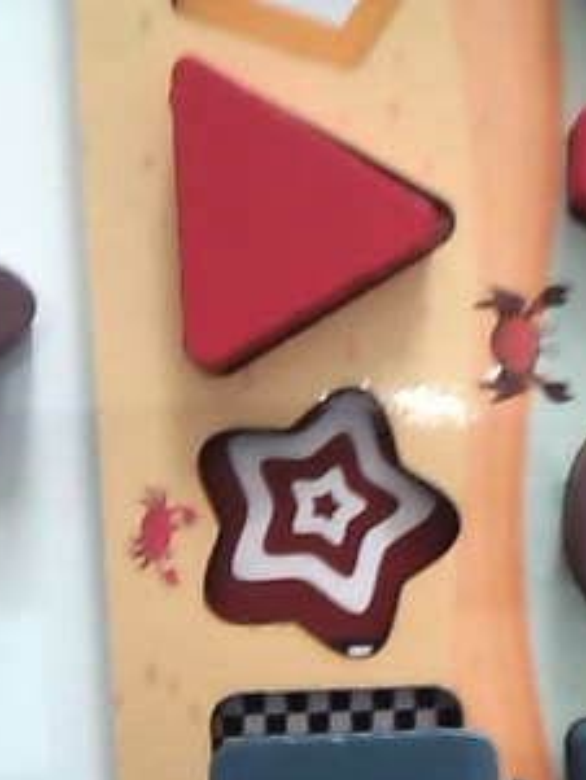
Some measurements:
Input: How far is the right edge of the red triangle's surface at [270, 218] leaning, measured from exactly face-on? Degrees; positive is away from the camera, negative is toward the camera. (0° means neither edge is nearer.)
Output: -7
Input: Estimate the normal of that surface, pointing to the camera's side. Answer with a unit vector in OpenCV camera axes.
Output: [-0.10, -0.05, -0.99]
